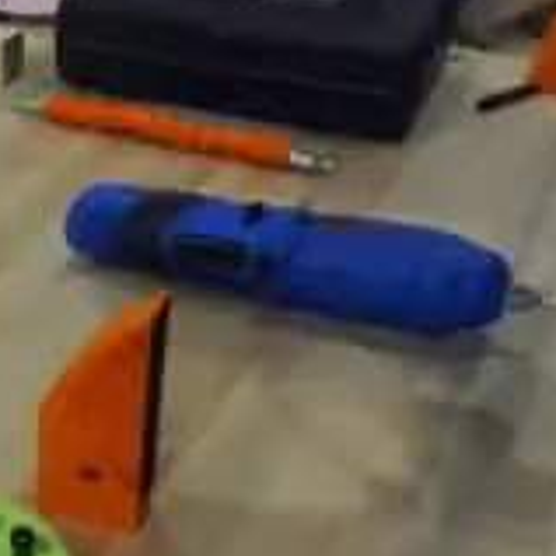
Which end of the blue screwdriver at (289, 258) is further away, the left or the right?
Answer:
the left end
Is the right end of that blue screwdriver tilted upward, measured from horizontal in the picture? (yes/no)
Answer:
no
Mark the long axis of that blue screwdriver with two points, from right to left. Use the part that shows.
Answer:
(523, 304) and (68, 214)
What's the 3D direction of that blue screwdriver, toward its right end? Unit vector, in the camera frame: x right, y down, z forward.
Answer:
(0.95, 0.21, -0.22)
